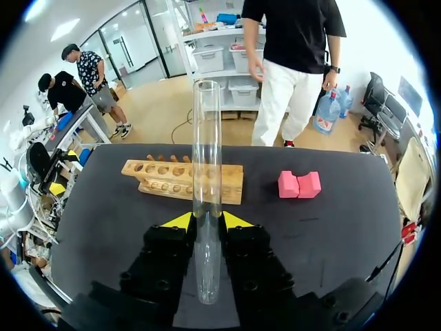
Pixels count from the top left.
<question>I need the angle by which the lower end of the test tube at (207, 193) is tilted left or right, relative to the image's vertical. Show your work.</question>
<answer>Ends: lower (208, 304); upper (207, 80)
Result: 0°</answer>
